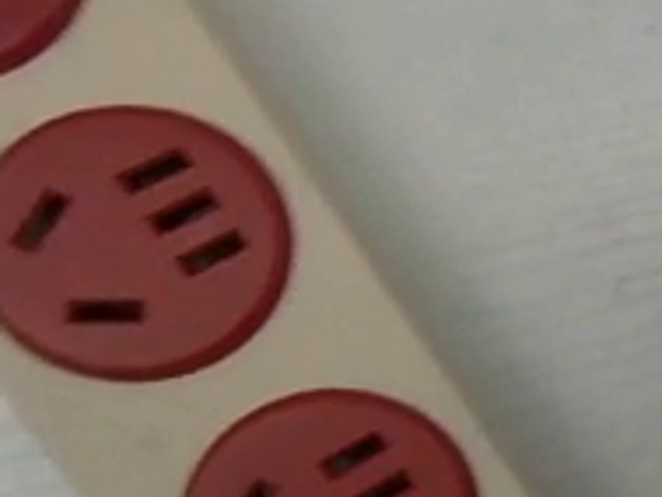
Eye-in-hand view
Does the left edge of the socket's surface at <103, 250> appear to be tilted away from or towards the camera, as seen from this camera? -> away
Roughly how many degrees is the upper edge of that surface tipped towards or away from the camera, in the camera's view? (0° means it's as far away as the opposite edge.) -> 8 degrees away
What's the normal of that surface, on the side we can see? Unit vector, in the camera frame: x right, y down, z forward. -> (-0.19, -0.14, -0.97)
